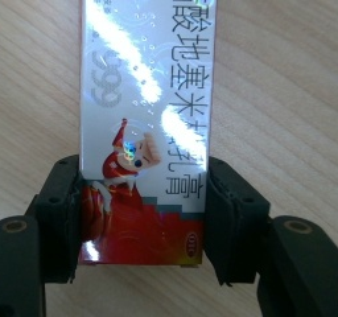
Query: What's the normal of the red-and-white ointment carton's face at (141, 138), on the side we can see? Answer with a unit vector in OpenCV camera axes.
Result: (0.18, 0.10, -0.98)
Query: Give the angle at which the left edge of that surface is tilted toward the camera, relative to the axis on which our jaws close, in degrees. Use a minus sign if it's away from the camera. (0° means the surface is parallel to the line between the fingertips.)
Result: -1
